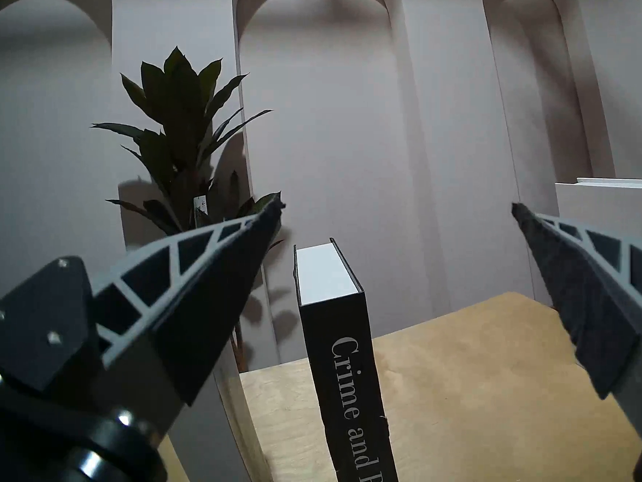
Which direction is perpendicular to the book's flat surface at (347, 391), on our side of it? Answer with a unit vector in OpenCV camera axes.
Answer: (0.06, 0.21, -0.98)
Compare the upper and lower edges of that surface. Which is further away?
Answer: lower
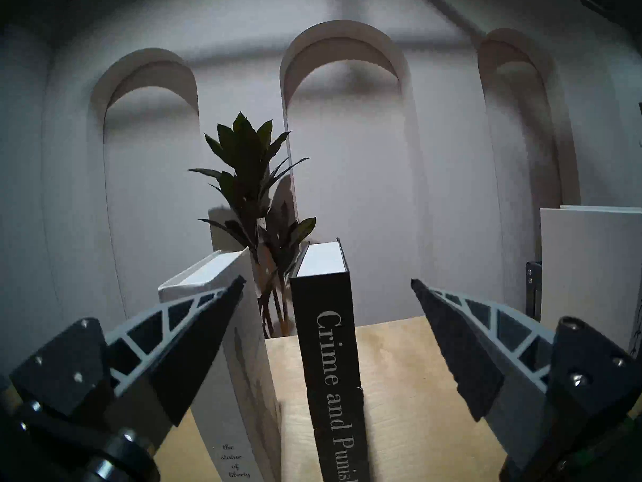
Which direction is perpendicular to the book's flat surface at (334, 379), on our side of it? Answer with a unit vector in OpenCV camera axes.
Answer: (-0.04, 0.14, -0.99)
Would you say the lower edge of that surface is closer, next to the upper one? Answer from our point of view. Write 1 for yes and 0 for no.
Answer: 0
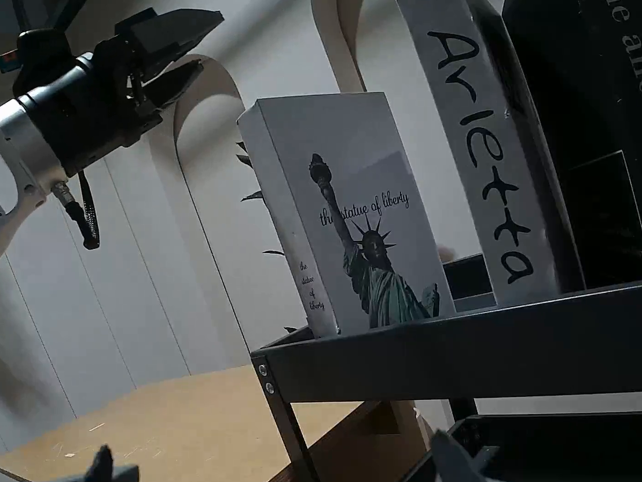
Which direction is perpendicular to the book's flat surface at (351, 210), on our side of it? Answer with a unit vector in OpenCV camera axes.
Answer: (0.61, -0.23, -0.76)
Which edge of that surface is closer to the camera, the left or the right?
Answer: left
